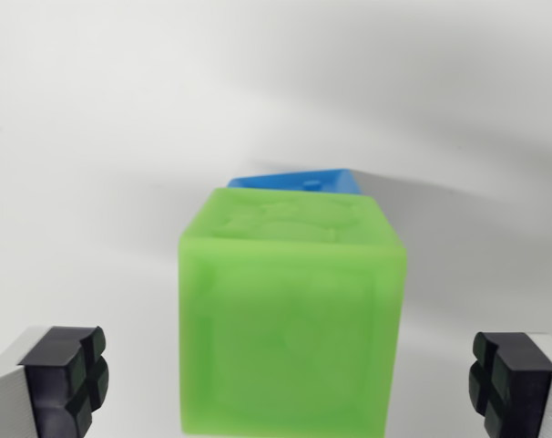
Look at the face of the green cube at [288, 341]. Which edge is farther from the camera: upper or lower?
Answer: Lower
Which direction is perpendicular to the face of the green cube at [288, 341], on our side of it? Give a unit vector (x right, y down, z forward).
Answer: x=-0.02, y=0.27, z=-0.96
